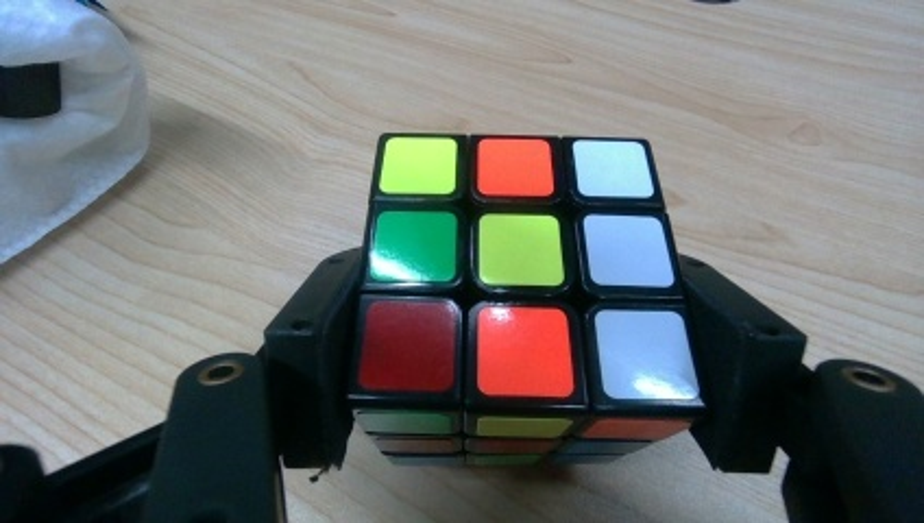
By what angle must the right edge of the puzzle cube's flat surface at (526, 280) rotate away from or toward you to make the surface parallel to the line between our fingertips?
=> 0°
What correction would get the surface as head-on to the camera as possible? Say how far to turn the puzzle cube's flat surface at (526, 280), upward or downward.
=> turn it down by 26°
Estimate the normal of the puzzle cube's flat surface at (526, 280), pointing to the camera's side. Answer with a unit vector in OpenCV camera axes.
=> x=0.01, y=-0.47, z=-0.88
